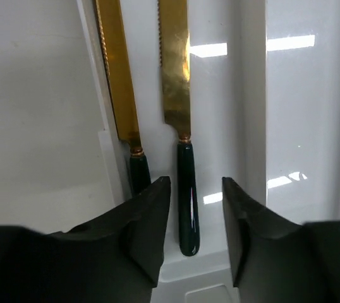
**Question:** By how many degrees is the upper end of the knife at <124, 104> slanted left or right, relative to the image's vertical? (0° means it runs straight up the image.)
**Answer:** Left by 12 degrees

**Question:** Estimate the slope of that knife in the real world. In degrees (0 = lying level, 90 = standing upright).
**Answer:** 0 degrees

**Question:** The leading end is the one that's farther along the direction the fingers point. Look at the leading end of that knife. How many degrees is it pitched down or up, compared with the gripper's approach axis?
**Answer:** Up by 60 degrees

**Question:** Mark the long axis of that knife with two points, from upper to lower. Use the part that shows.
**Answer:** <101, 0> and <143, 192>

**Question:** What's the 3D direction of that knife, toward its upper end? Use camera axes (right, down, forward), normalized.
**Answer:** (-0.15, -0.93, -0.32)

